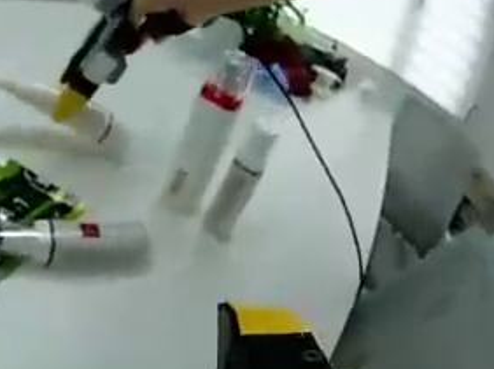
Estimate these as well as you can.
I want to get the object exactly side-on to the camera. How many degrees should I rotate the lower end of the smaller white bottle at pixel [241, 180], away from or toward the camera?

Turn it 24° toward the camera

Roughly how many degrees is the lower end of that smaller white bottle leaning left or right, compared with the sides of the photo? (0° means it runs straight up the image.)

27° left

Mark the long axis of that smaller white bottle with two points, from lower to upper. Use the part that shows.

[210, 234] and [268, 123]

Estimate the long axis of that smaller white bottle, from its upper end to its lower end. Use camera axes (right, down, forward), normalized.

x=-0.45, y=0.80, z=0.40

